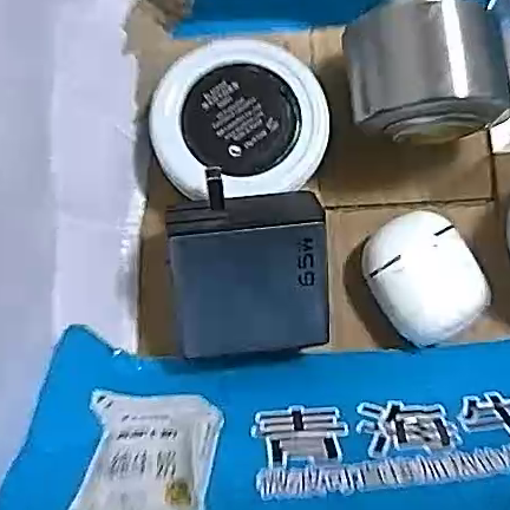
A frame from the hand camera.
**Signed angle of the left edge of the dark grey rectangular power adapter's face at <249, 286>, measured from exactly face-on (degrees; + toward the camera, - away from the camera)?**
1

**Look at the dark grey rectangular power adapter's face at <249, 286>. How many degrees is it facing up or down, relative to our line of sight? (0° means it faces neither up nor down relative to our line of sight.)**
19° down.

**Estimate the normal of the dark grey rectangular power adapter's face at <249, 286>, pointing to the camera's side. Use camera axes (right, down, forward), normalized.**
x=0.02, y=0.29, z=-0.96

